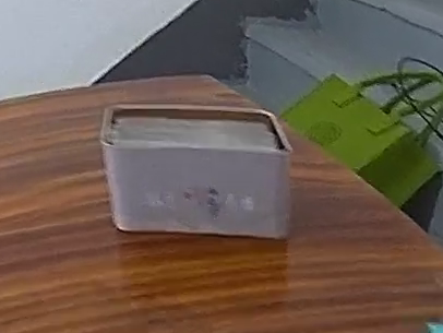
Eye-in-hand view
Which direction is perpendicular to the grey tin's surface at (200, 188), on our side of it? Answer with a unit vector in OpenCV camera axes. (0.05, 0.37, -0.93)
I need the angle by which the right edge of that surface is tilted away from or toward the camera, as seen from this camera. away by 1 degree
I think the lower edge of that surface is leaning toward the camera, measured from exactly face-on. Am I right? no
